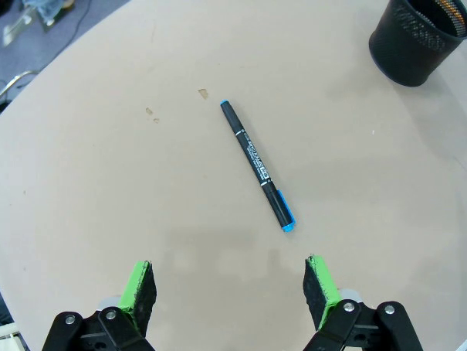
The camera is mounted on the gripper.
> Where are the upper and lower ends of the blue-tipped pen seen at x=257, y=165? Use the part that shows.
x=222, y=101 and x=291, y=230
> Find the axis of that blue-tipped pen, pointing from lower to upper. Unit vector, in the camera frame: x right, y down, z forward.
x=-0.45, y=-0.88, z=0.18
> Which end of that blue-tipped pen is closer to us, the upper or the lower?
Lower.
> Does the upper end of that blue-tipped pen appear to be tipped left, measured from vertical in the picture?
Yes.
